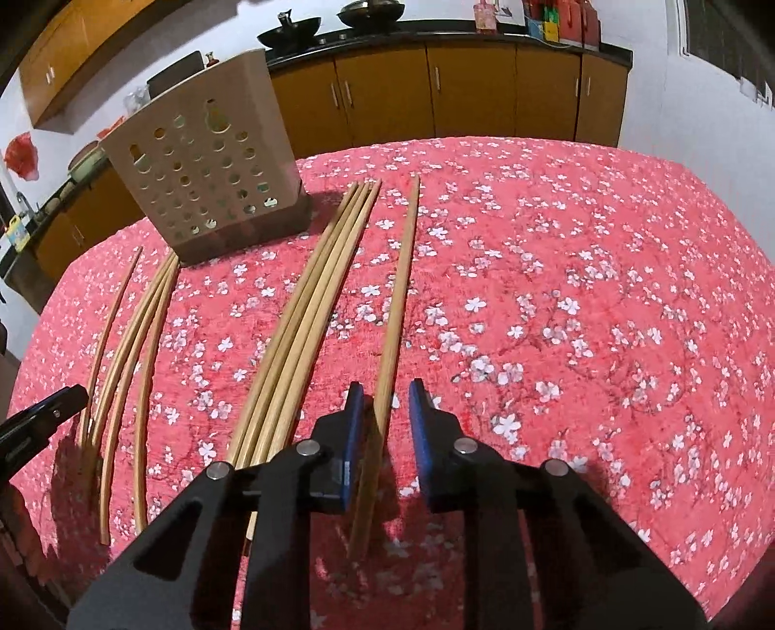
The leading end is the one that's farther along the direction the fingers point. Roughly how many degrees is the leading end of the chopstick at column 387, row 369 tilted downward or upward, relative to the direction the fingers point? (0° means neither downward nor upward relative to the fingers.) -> up by 39°
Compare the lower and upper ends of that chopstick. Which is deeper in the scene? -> upper
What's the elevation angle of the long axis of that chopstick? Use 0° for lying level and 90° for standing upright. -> 0°
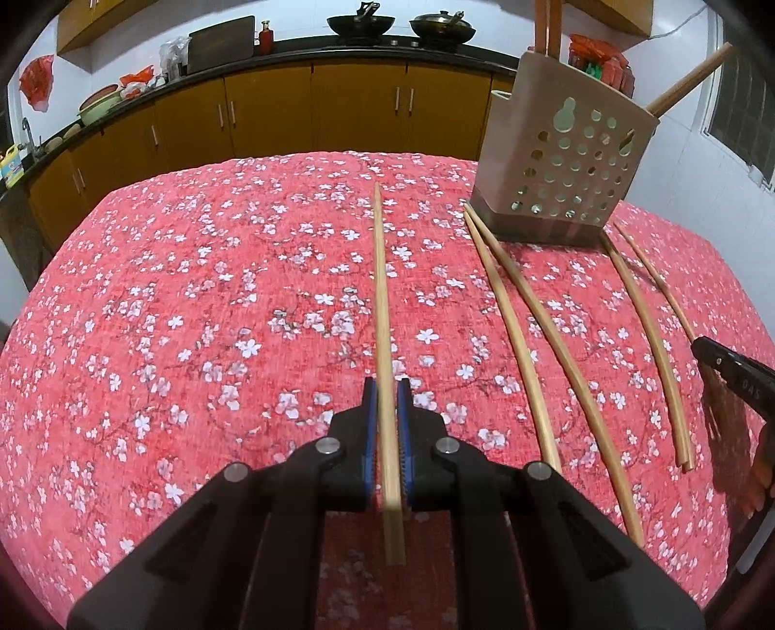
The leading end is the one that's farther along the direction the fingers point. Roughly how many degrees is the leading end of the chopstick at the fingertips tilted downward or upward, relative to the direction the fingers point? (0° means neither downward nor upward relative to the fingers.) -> up by 33°
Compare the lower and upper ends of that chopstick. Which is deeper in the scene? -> upper
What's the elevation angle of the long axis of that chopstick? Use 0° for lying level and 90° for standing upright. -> 3°
